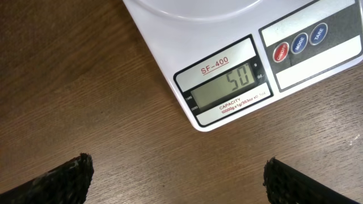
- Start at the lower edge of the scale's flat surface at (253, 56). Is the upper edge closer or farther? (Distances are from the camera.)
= closer
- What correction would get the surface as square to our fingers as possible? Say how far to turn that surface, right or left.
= 0°
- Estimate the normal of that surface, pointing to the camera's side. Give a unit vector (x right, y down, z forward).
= (-0.01, 0.36, -0.93)
